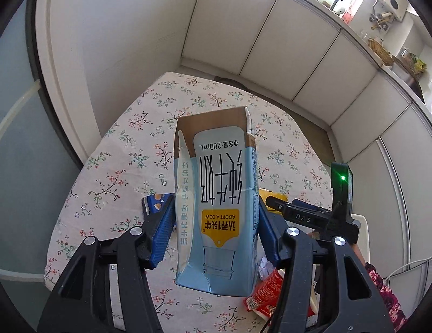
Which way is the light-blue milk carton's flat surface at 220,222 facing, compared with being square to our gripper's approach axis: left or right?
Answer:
left
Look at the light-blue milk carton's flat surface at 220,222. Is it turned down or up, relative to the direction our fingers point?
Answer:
up
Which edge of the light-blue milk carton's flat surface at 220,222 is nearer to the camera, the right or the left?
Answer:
right
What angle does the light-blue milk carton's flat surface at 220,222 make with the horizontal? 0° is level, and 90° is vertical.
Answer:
43°
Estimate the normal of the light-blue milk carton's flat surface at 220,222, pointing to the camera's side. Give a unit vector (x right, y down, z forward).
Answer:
(-0.37, -0.21, -0.91)
